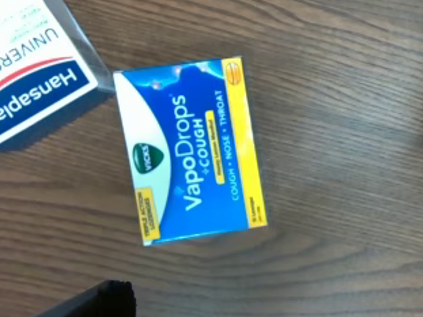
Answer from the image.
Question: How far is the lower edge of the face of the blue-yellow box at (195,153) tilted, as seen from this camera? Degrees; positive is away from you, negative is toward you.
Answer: 2

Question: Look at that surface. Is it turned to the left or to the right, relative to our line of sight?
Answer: left

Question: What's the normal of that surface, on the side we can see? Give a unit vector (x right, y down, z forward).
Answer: (-0.15, 0.05, -0.99)

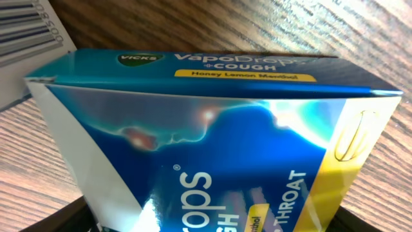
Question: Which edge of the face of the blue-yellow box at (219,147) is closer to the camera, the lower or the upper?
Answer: upper

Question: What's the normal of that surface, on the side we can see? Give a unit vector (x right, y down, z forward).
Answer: (0.02, 0.46, -0.89)

